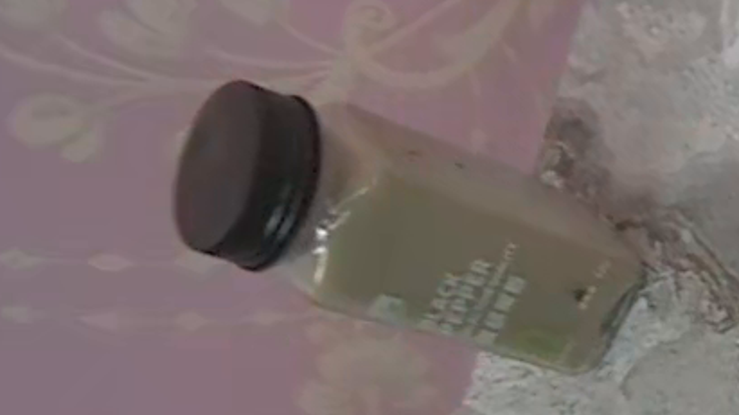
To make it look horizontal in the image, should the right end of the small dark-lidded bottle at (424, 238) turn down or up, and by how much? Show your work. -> Ends: right (629, 309); left (180, 152)
Result: turn it up by 19°
